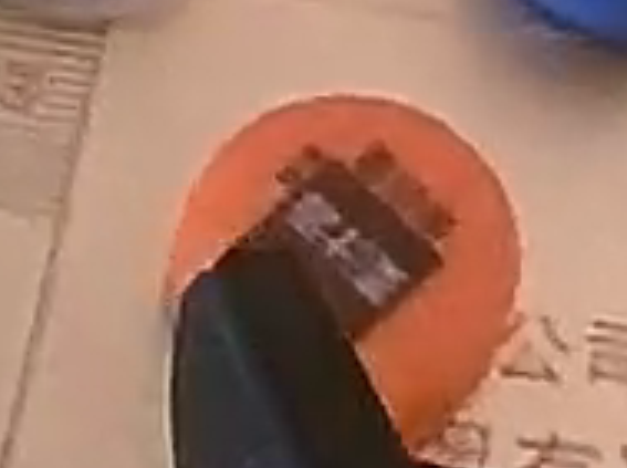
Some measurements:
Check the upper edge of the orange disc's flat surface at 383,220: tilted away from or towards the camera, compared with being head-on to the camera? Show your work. Normal (right, down, forward): x=0.15, y=-0.40, z=-0.90
Result: Away from the camera.
